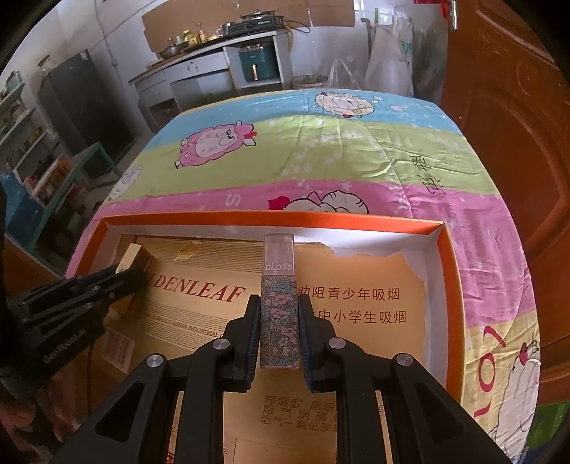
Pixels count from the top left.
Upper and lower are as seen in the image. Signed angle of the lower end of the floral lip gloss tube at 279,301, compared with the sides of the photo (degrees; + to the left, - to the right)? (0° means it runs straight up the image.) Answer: -2
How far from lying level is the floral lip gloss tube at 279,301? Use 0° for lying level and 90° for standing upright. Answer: 4 degrees
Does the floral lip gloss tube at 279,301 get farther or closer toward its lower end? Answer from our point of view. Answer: closer
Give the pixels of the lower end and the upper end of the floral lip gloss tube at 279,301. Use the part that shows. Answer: 281,369 and 276,233
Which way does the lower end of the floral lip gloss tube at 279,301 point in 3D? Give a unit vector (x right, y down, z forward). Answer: (0.05, 0.75, -0.66)
